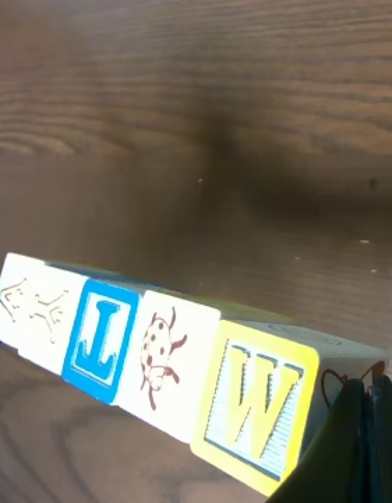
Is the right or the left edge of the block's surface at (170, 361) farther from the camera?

left

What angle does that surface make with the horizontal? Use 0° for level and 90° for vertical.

3 deg

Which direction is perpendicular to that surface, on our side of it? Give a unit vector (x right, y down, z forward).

[-0.72, -0.21, -0.66]

